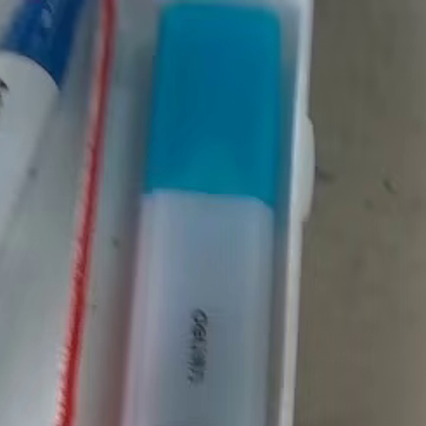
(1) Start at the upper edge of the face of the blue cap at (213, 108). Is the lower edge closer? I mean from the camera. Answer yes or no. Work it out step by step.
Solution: Normal (right, down, forward): [-0.01, -0.45, -0.90]
Result: Yes
